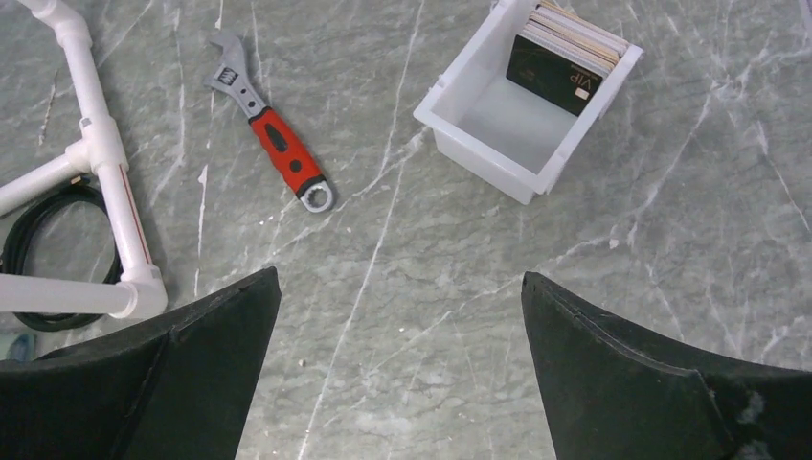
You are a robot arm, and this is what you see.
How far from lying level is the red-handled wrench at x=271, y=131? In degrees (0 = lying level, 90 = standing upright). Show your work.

Ends: lower x=328, y=209; upper x=205, y=40
Axis, upper to lower (right, down, forward): [0.59, 0.75, -0.30]
Up: [-0.18, -0.22, -0.96]
Result: 1°

